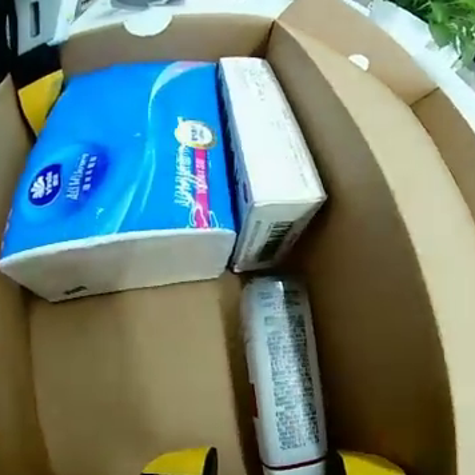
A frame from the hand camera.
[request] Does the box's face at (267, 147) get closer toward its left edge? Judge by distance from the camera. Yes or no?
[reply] yes
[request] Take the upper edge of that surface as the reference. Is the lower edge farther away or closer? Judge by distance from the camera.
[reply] closer
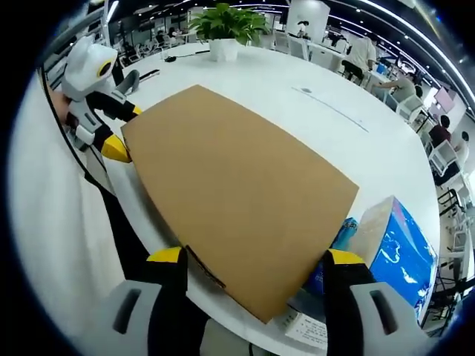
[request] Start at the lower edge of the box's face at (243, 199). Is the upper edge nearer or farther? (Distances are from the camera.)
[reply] farther
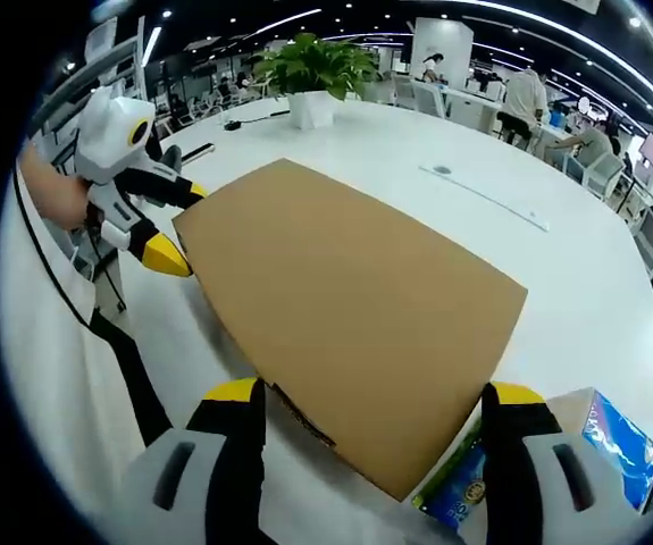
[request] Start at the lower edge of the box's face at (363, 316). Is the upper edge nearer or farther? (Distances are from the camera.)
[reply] farther
